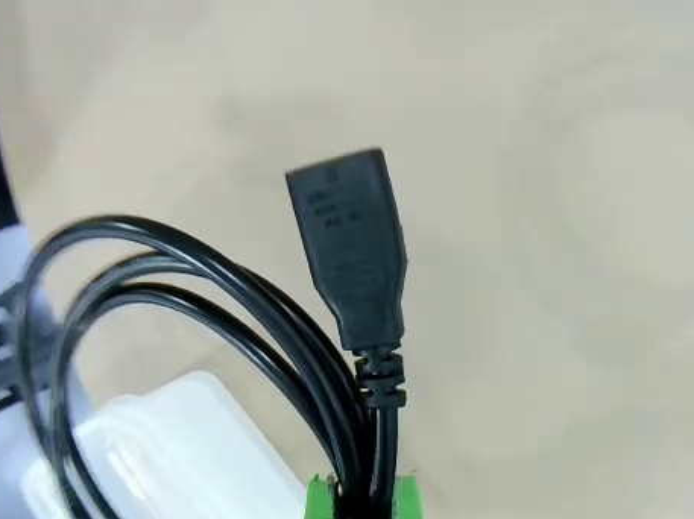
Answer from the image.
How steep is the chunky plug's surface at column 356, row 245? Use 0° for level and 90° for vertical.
11 deg
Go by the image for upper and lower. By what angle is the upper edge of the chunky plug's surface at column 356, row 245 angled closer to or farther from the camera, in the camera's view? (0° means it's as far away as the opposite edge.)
8 deg closer
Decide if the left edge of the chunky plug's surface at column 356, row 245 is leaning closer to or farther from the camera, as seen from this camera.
farther
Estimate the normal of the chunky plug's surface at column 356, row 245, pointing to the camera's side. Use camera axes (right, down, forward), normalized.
[-0.15, 0.16, -0.98]
